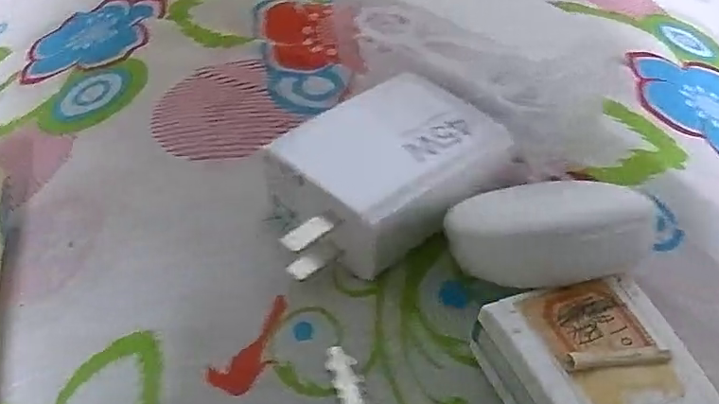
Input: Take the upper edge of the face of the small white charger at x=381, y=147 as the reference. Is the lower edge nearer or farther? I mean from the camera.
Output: Nearer.
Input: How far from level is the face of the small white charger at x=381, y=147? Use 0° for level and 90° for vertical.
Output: 0 degrees.
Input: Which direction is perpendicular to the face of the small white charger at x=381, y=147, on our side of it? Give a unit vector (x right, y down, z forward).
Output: x=-0.01, y=-0.68, z=-0.73
